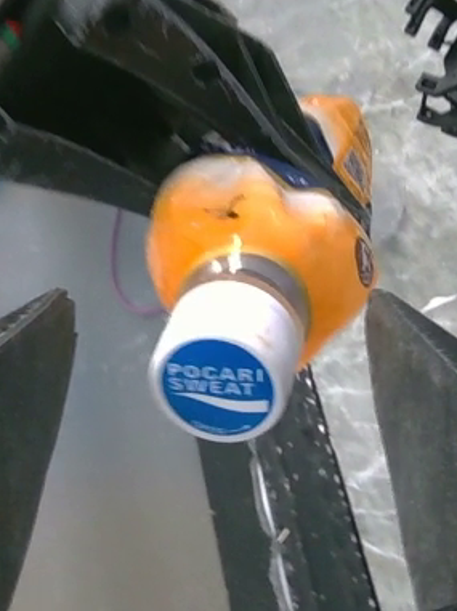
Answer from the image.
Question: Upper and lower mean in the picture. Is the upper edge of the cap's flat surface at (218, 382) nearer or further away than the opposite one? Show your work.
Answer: Normal (right, down, forward): (-0.17, 0.51, -0.84)
Result: nearer

